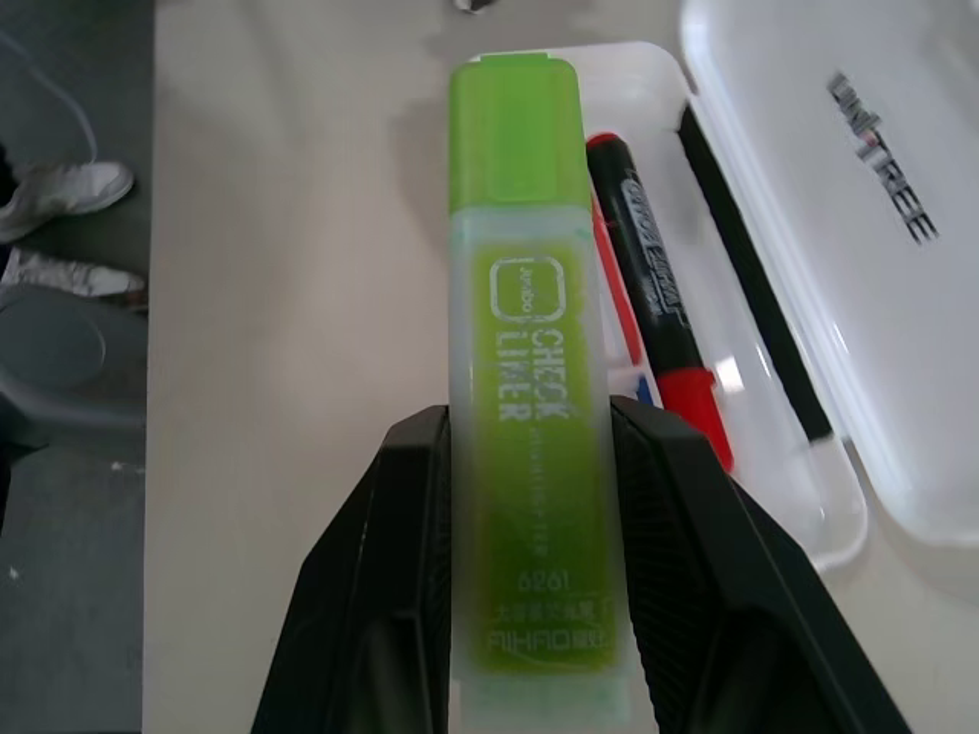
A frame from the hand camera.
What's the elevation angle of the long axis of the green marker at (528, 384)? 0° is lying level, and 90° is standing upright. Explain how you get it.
Ends: upper (514, 55); lower (542, 725)
Axis, lower to upper (right, down, forward): (-0.02, -0.96, 0.27)
Up: (-0.02, -0.41, -0.91)
Result: 8 deg.

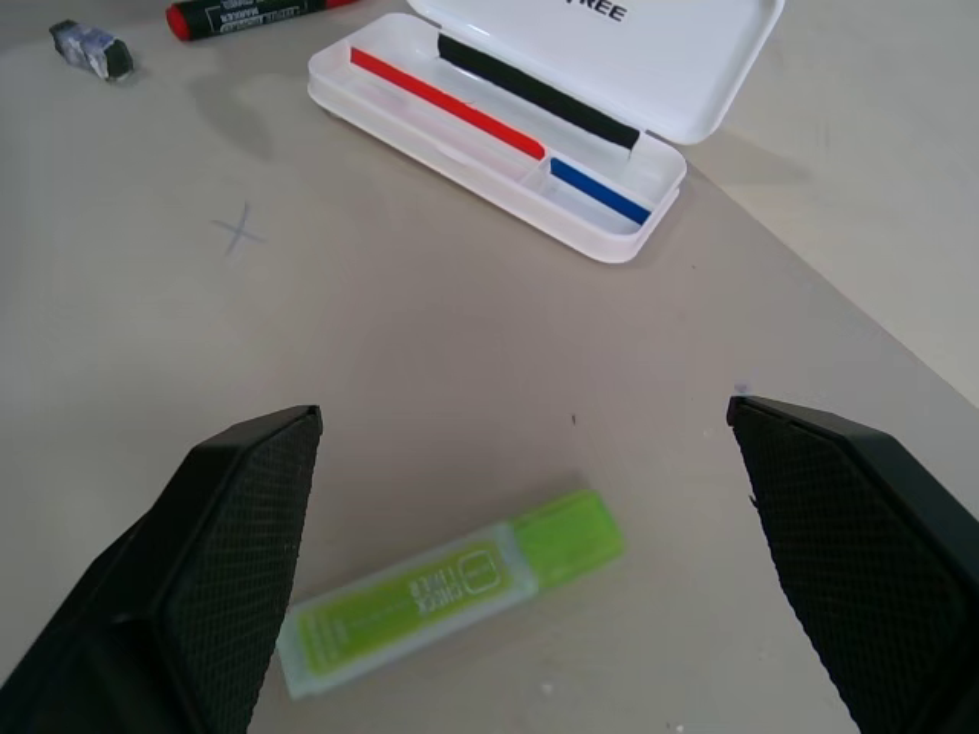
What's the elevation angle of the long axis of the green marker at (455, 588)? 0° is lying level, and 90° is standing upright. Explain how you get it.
Ends: left (281, 663); right (613, 519)
Axis, right to left (right, down, forward): (-0.91, 0.30, -0.29)
Up: (0.14, -0.53, -0.84)
Result: 2 deg.

